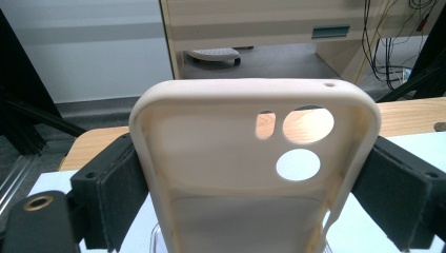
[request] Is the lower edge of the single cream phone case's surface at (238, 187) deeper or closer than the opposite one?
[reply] Deeper
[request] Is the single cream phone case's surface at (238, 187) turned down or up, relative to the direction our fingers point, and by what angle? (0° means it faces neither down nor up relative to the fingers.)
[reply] 13 deg down
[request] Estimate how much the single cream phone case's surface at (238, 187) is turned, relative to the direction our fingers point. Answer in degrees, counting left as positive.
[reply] -1
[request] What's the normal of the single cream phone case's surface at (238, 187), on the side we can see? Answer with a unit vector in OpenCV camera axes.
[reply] (0.01, 0.51, -0.86)
